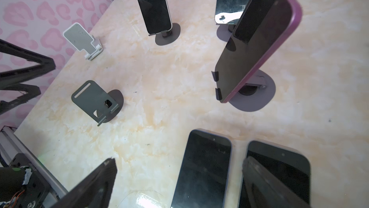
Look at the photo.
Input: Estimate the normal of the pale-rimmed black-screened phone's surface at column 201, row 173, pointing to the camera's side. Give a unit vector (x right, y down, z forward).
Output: x=-0.32, y=-0.37, z=-0.87
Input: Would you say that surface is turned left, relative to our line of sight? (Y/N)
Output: Y
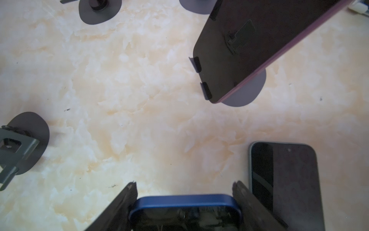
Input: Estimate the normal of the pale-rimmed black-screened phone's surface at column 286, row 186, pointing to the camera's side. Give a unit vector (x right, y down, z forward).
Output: x=-0.09, y=-0.19, z=-0.98
